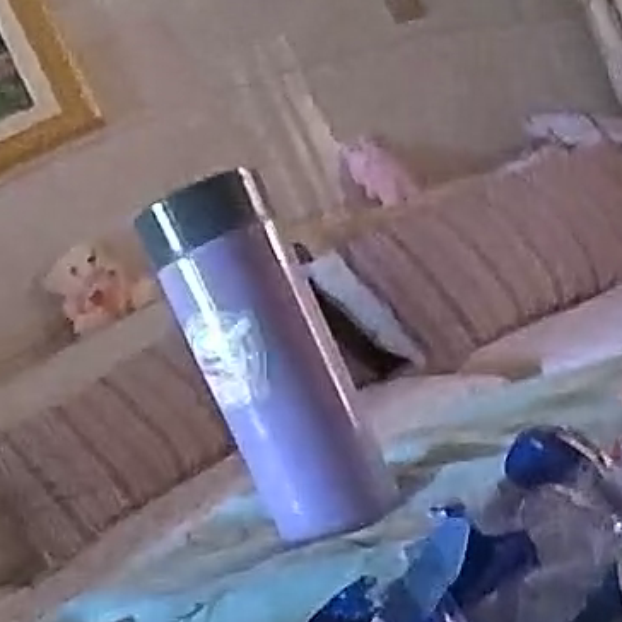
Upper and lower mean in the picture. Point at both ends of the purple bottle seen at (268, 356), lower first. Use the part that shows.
(346, 532) and (191, 184)
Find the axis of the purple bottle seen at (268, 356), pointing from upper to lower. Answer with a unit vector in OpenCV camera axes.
(0.39, 0.92, -0.04)
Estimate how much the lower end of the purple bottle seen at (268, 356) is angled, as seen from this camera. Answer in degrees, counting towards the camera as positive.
1
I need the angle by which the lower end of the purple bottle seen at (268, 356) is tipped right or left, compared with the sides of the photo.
right by 24 degrees
